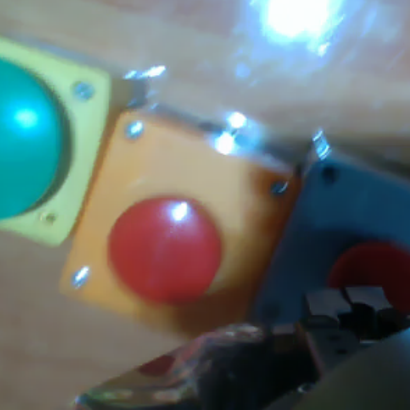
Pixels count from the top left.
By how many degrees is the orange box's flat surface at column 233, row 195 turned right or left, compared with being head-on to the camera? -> 5 degrees left
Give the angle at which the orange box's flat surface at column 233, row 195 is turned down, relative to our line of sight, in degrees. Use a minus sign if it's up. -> 9
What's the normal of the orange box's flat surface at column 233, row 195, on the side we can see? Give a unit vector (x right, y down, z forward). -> (-0.13, 0.18, -0.98)
